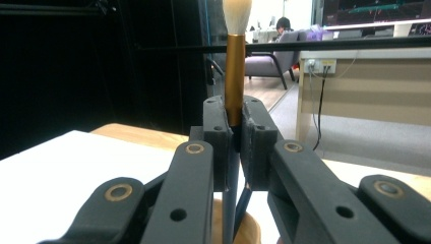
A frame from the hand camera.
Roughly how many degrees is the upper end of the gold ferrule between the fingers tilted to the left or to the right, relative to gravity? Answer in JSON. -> {"direction": "right", "degrees": 5}
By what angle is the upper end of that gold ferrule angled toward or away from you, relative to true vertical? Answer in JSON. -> {"direction": "away", "degrees": 7}
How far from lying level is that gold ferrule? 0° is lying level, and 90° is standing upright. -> 81°
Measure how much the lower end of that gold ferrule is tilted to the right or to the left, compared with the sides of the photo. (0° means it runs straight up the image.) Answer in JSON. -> {"direction": "left", "degrees": 2}
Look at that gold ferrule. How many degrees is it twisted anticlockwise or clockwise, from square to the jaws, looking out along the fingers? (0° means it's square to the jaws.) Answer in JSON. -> {"direction": "clockwise", "degrees": 1}
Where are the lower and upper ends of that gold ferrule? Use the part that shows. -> (233, 125) and (237, 35)
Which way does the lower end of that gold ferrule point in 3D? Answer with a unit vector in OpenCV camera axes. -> (-0.02, 0.96, 0.27)
